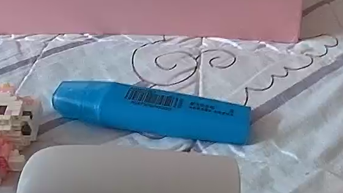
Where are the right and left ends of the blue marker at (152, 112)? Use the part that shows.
(252, 129) and (51, 95)
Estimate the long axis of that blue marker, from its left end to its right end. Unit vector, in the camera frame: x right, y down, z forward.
x=0.98, y=0.15, z=-0.16
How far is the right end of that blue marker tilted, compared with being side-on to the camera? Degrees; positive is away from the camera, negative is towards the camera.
-12
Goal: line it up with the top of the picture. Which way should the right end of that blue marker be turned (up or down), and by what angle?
Turn it up by 10°
